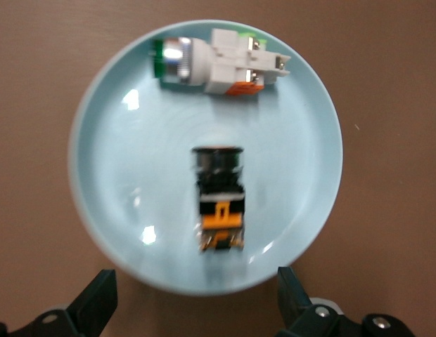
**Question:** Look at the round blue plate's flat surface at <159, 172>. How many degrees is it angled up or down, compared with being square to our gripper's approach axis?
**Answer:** 2 degrees down.

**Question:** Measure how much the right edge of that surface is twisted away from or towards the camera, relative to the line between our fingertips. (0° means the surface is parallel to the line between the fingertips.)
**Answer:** 10 degrees away.

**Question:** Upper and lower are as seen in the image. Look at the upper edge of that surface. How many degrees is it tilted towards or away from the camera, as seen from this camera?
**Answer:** 7 degrees towards.

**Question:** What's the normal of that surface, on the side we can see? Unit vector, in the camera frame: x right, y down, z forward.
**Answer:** (0.18, 0.11, -0.98)

